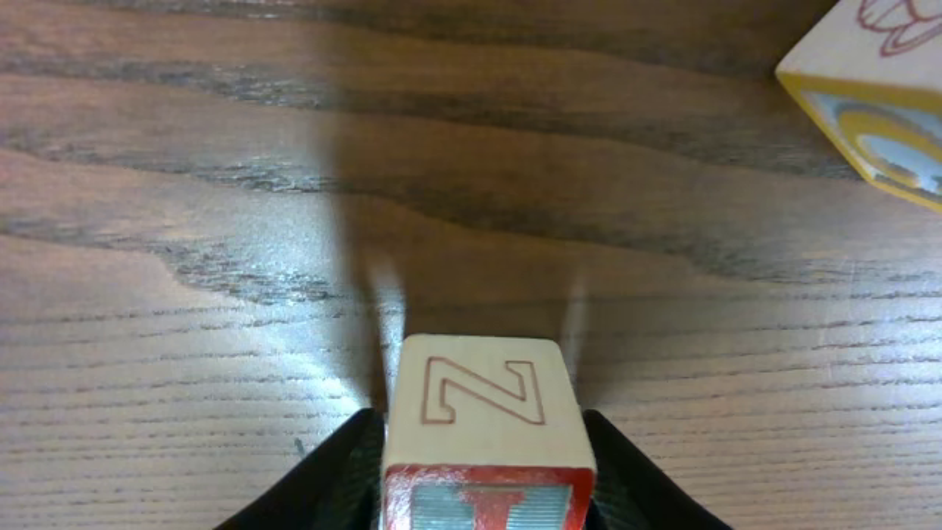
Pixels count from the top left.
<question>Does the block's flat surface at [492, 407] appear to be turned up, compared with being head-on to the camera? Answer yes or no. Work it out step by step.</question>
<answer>Normal (right, down, forward): (0.09, -0.86, -0.50)
Result: Yes</answer>
